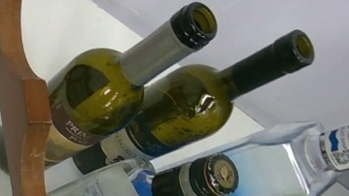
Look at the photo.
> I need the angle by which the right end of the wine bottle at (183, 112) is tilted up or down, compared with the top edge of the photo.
30 deg up
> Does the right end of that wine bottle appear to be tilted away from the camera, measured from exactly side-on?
nope
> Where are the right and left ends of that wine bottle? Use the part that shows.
(310, 40) and (79, 171)
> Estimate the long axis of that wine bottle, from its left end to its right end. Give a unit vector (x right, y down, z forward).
[0.74, -0.45, -0.51]
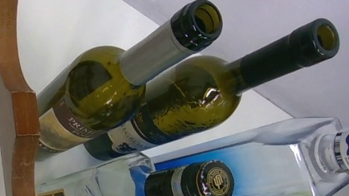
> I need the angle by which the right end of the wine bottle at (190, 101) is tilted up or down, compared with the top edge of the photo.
28 deg up
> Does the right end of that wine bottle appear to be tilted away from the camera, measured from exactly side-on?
nope
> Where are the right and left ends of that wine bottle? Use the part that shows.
(333, 24) and (90, 155)
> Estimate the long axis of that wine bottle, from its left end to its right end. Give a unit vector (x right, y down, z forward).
[0.72, -0.41, -0.56]
